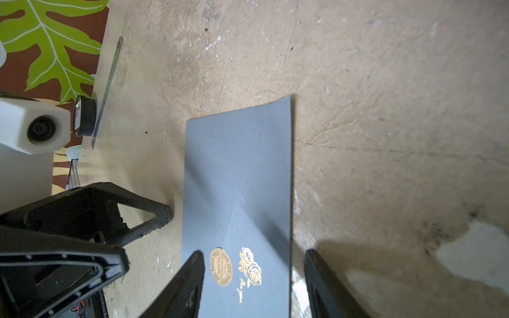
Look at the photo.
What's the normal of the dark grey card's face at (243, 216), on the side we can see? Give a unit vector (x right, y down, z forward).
[-0.59, -0.05, -0.81]
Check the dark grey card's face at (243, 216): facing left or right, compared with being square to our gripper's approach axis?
Left.
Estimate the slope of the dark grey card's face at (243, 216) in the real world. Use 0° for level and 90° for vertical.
0°.
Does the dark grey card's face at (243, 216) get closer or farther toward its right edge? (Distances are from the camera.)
Closer.
